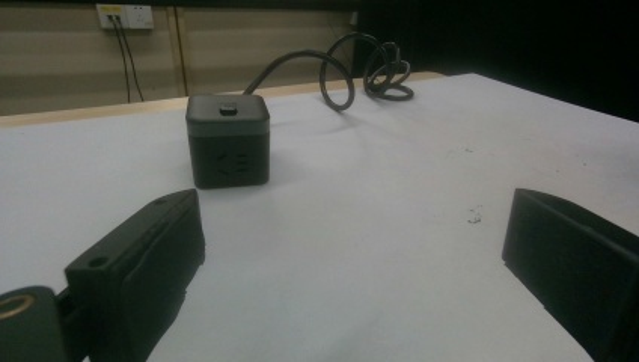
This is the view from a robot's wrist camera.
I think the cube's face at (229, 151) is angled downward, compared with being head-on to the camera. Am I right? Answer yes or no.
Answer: Yes
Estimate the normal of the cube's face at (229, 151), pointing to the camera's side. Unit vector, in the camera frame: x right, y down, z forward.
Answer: [0.25, 0.52, -0.82]
